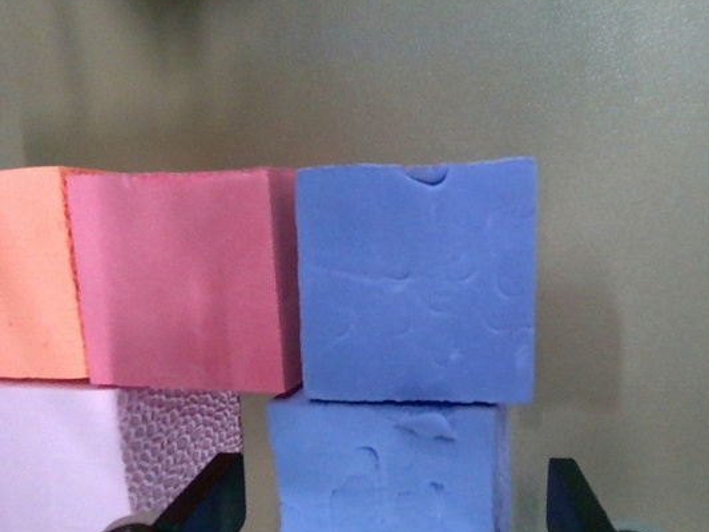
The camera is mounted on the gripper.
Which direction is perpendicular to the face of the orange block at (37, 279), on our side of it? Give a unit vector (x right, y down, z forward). x=-0.31, y=0.10, z=-0.95
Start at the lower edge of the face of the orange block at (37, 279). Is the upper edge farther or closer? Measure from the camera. Closer.
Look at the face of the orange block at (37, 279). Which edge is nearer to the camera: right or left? The right edge.
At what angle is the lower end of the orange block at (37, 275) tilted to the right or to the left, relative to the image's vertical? To the right by 3°.
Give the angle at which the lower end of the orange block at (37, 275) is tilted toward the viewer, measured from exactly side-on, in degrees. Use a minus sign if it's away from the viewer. -9
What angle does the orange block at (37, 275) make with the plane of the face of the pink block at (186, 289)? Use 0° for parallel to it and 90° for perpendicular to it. 1°.
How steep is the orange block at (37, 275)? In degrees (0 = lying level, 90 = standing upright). 1°.
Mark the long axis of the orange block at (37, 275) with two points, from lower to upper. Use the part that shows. (43, 383) and (32, 165)
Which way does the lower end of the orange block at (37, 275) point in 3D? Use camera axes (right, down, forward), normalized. x=-0.05, y=0.99, z=0.12
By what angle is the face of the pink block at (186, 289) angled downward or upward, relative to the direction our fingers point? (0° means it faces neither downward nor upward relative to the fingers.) Downward by 2°.
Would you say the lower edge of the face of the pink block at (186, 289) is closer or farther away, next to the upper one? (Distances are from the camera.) Farther away.
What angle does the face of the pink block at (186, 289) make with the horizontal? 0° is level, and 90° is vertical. 0°.
